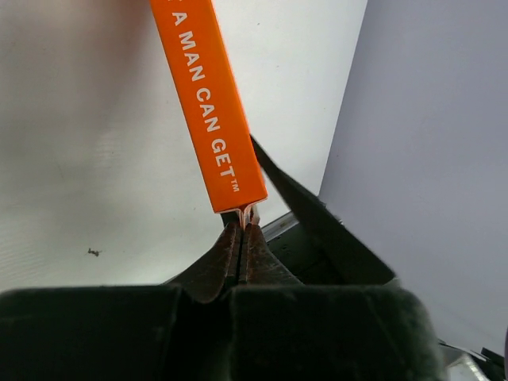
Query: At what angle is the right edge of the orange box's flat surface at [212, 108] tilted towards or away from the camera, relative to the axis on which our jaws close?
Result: towards by 2°
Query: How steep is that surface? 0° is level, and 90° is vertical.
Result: 63°
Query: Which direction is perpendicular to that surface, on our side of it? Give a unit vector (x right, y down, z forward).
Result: x=-0.05, y=0.08, z=-1.00
